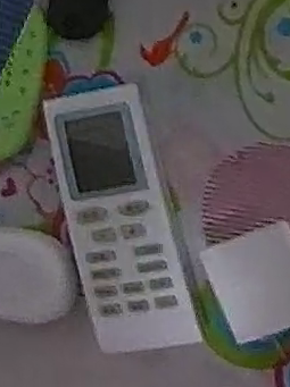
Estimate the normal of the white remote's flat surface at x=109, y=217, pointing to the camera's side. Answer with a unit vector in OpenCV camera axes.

[-0.24, 0.00, -0.97]

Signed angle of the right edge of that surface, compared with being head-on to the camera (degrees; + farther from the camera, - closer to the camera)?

-17

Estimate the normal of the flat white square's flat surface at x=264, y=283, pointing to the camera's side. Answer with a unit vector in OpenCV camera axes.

[-0.24, -0.03, -0.97]

